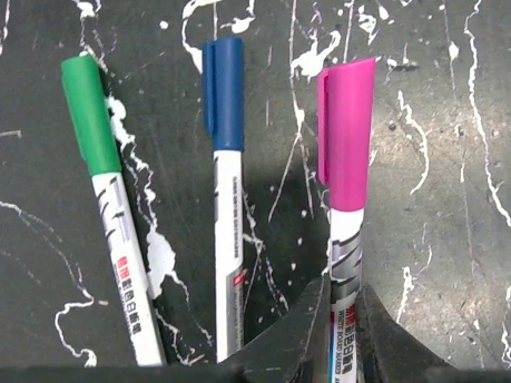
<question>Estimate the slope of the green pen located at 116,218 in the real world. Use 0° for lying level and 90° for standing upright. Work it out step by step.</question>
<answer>Ends: lower 152,367; upper 77,55
Axis, upper to lower (right, down, forward): [0.19, 0.98, -0.01]
Up: [-0.14, 0.02, -0.99]
Result: 0 degrees</answer>
